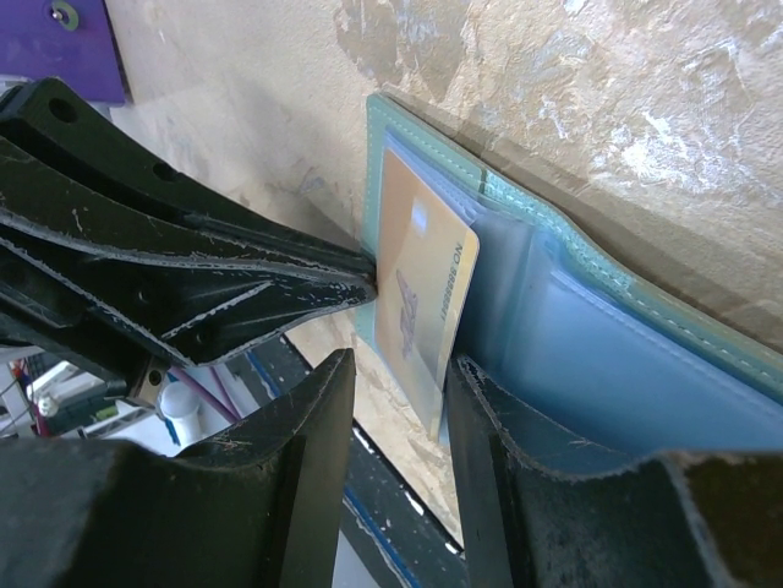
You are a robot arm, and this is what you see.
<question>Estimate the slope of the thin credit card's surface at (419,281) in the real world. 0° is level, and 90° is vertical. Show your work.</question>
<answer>Normal (right, down, forward): (-0.89, 0.22, -0.39)
Up: (-0.80, 0.31, -0.52)
Result: 10 deg</answer>
